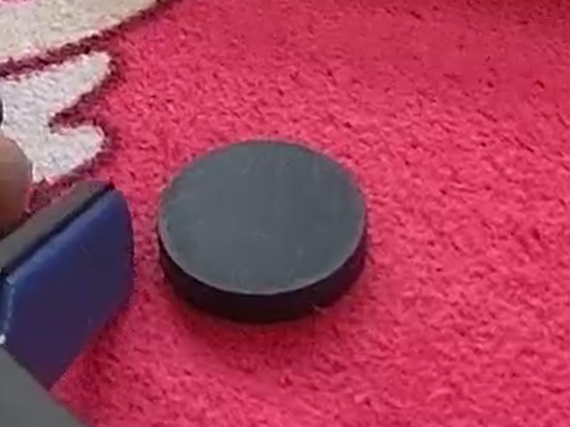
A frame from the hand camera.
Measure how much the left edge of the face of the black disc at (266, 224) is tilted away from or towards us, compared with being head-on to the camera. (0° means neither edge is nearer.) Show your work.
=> Normal (right, down, forward): [-0.04, -0.68, -0.73]
Result: 4° away from us.
